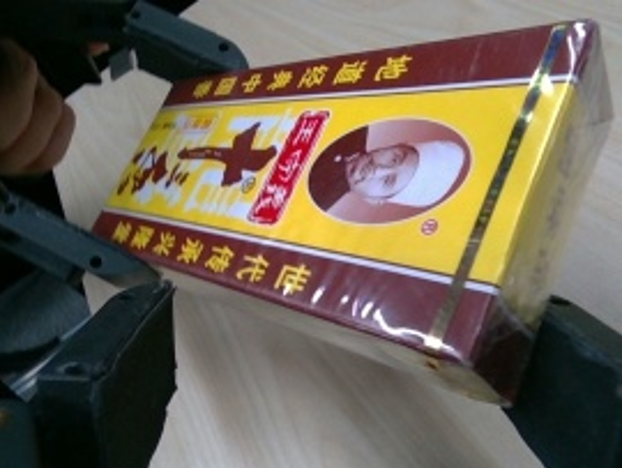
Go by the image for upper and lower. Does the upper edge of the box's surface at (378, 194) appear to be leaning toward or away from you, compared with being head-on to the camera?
away

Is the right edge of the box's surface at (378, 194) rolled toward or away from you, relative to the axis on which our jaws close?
toward

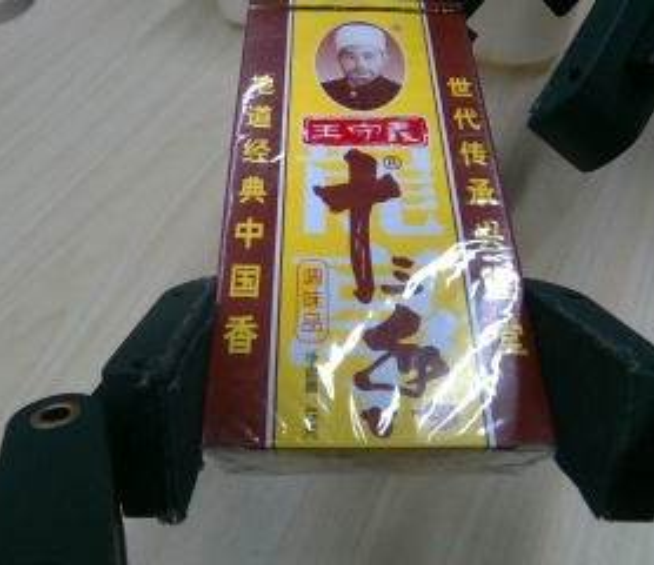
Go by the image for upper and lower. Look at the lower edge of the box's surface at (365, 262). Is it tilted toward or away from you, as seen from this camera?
toward

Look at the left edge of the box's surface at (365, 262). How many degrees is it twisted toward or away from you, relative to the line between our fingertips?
toward by 1°

